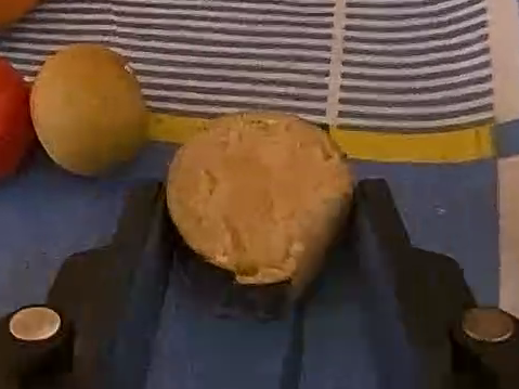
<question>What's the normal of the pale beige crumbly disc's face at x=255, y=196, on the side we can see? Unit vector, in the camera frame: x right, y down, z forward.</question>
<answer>x=-0.01, y=-0.43, z=-0.90</answer>
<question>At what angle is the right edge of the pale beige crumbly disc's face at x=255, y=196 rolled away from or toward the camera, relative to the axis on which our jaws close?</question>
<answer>1 deg toward</answer>
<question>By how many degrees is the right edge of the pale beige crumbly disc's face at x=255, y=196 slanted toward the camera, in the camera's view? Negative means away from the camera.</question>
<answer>1</answer>
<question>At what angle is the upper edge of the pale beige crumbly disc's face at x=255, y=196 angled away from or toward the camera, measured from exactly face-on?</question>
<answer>26 deg away</answer>
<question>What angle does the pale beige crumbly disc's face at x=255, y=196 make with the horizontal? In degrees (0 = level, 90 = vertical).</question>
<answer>6 deg</answer>
